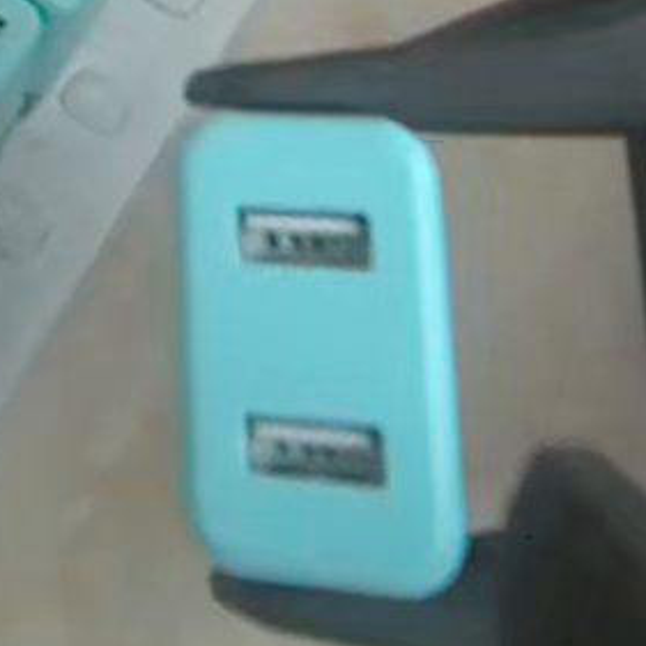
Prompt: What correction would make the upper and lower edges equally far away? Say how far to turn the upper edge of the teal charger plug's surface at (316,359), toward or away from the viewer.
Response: Turn it 2° away from the viewer.

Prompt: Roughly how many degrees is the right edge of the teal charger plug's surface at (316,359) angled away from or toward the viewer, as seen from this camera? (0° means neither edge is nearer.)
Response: 3° toward.

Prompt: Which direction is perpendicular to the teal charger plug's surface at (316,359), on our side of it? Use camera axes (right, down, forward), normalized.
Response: x=-0.05, y=0.02, z=-1.00

